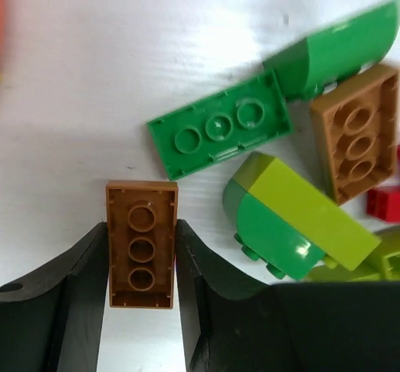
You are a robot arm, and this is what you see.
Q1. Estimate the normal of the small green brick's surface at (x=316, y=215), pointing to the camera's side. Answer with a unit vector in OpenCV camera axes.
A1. (0.11, 0.22, -0.97)

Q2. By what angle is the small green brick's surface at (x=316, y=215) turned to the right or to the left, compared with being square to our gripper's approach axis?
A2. To the left by 2°

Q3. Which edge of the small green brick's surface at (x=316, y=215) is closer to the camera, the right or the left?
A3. The left edge

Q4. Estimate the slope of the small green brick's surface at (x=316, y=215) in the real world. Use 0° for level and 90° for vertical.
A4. 0°

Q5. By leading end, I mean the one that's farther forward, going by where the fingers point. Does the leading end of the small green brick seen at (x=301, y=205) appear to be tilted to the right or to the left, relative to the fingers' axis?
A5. To the left

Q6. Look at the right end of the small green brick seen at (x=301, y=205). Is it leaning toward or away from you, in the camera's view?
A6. Away from me

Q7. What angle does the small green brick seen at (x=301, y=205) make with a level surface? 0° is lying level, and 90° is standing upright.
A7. 1°

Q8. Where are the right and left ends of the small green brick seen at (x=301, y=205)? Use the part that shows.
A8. (x=365, y=259) and (x=246, y=159)

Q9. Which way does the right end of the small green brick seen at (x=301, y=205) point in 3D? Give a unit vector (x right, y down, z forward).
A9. (0.76, 0.62, 0.21)

